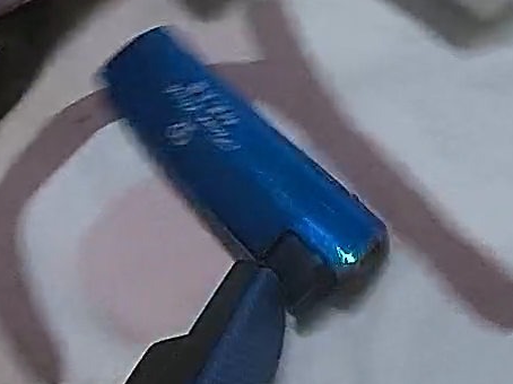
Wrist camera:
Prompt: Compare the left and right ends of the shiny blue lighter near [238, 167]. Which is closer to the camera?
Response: The right end.

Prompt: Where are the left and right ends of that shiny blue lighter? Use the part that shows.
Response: [123, 46] and [359, 282]

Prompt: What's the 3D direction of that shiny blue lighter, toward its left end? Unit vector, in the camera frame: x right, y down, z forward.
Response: (-0.60, -0.58, 0.56)

